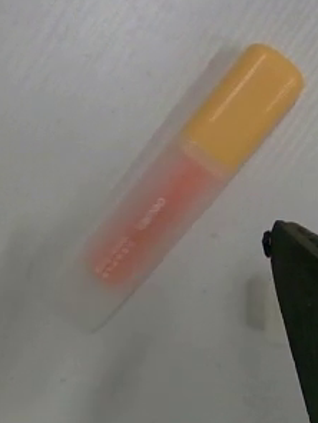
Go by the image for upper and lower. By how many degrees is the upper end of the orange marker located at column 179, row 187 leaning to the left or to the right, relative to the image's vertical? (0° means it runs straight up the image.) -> 39° to the right
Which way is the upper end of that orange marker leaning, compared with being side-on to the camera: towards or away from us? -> Towards us
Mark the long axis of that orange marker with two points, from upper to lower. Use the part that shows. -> column 284, row 57 and column 75, row 314
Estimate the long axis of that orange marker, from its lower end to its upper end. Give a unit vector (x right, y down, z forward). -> [0.61, -0.75, -0.25]
